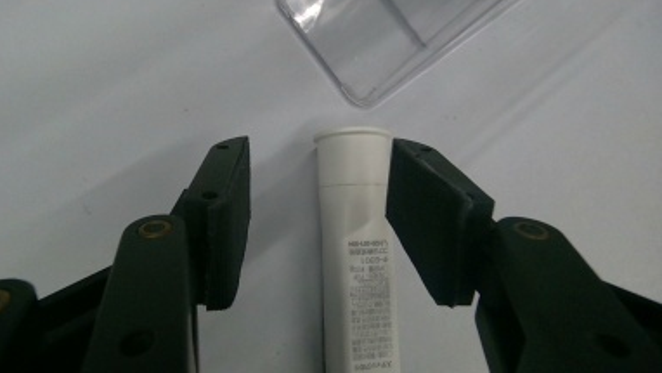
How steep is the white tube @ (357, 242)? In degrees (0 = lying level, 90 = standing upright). 2 degrees.
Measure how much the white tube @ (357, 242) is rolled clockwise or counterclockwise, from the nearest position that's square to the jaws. 3 degrees counterclockwise.
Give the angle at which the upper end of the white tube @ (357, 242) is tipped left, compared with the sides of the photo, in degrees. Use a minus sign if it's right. 4
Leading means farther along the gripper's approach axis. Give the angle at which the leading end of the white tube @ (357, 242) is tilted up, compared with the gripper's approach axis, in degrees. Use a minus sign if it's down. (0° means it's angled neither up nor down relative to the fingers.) 64
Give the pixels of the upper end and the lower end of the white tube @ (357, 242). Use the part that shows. (349, 127) and (365, 372)
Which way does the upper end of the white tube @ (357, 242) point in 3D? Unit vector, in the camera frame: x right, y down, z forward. (-0.05, -1.00, 0.08)
